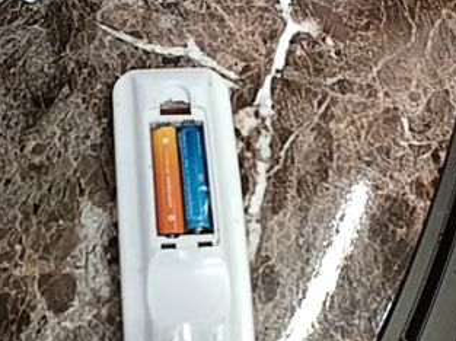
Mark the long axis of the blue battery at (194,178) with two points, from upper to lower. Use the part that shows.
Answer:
(189,124) and (199,232)
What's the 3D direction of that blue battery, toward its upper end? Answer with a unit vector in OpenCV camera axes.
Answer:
[-0.10, -0.95, 0.30]
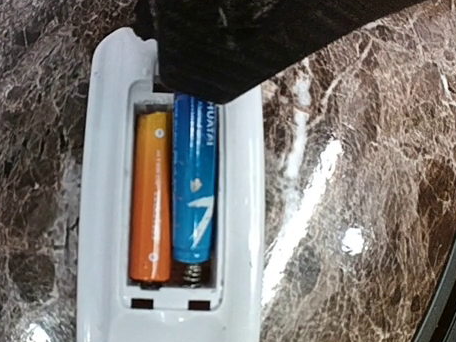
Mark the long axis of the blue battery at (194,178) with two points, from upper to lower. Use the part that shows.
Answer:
(194,93) and (193,263)
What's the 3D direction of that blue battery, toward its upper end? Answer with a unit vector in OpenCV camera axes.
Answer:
[0.00, -1.00, 0.10]
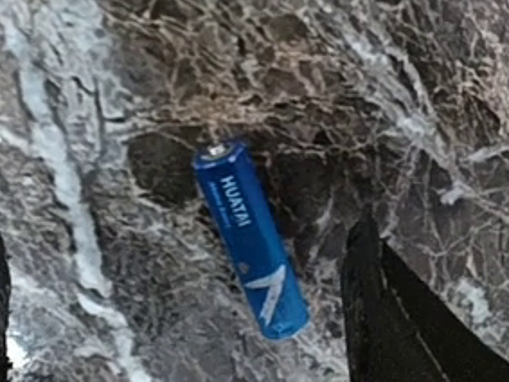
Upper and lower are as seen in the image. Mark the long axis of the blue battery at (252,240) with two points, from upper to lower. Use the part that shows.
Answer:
(213,145) and (291,335)
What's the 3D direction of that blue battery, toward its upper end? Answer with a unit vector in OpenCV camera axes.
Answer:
[-0.33, -0.85, -0.42]
